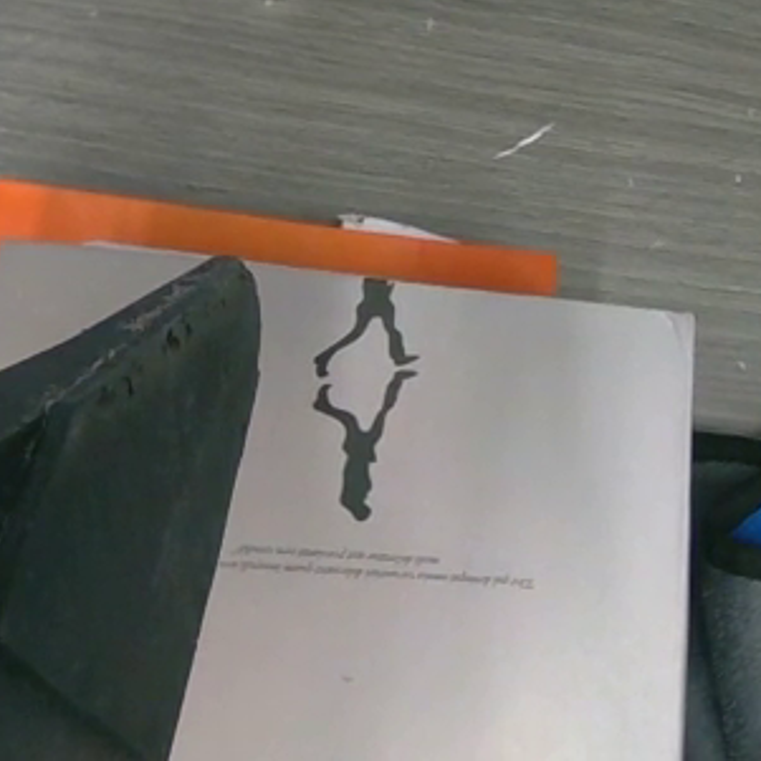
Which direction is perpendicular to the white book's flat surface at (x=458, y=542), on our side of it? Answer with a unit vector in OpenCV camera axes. (0.06, -0.07, -1.00)
